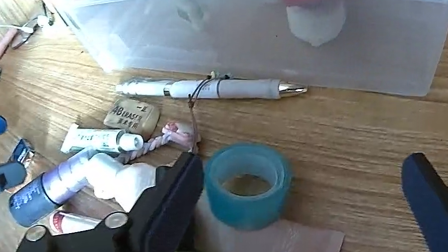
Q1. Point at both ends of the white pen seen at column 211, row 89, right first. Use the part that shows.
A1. column 307, row 90 and column 115, row 87

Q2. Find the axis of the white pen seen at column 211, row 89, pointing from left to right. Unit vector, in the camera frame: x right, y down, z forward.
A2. [0.90, 0.05, -0.43]

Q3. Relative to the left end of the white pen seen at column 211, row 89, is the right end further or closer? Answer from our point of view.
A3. closer

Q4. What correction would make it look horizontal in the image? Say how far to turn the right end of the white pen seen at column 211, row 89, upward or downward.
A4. turn it up by 1 deg

